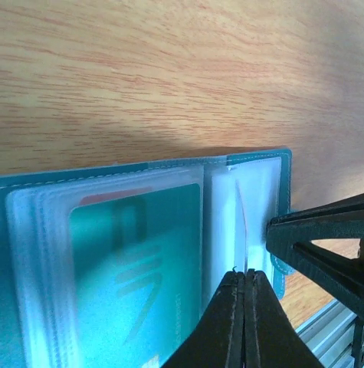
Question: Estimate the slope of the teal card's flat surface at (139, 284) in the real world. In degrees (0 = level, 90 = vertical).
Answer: 4°

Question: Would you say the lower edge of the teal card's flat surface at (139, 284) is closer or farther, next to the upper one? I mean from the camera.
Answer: farther

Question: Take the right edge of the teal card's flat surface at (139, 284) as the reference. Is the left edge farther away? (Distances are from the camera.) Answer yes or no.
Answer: no

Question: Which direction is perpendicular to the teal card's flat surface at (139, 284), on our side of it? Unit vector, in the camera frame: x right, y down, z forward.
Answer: x=0.62, y=0.13, z=-0.77

